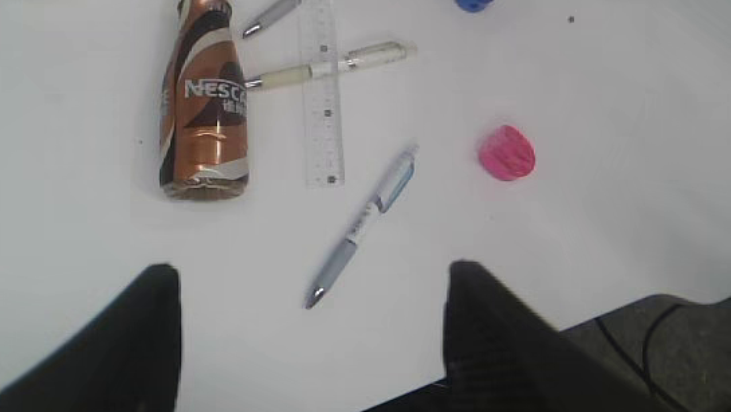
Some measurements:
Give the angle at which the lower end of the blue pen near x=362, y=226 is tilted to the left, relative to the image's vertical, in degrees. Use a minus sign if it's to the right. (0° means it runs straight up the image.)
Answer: 35
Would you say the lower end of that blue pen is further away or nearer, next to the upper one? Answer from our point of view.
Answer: nearer
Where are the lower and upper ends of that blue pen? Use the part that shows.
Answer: x=306, y=306 and x=418, y=147
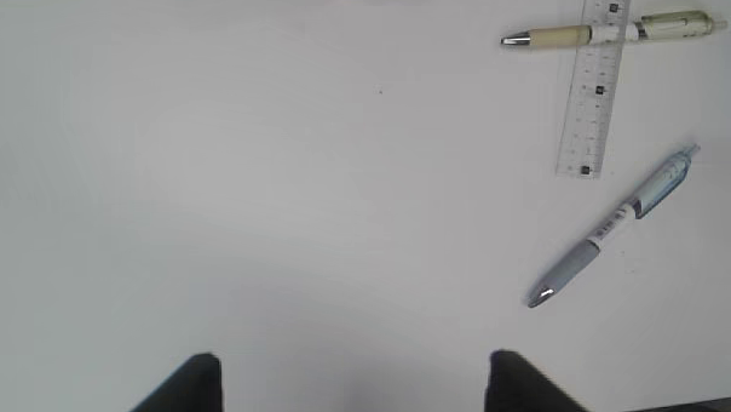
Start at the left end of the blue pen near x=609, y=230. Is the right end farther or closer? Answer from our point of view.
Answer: farther
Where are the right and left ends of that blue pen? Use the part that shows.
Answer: x=700, y=148 and x=527, y=304
